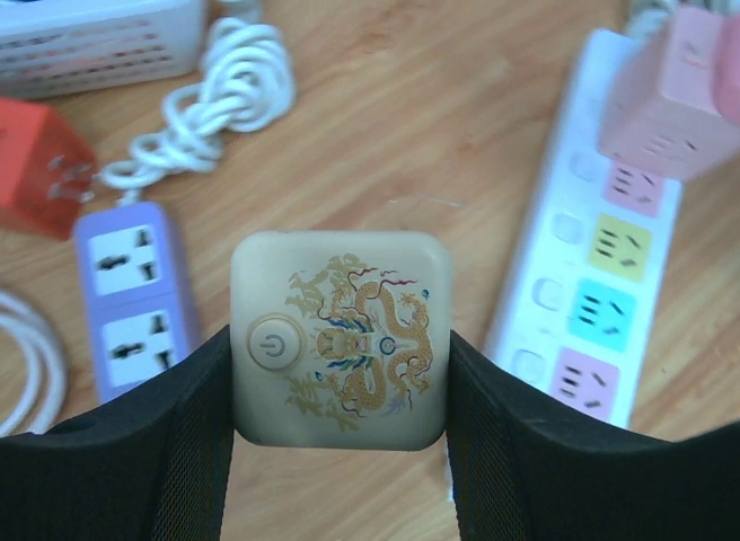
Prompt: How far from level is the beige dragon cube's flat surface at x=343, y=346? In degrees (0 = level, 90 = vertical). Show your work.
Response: Normal (right, down, forward): [-0.03, -0.05, -1.00]
Up: [0.08, -0.25, -0.96]
Result: 13°

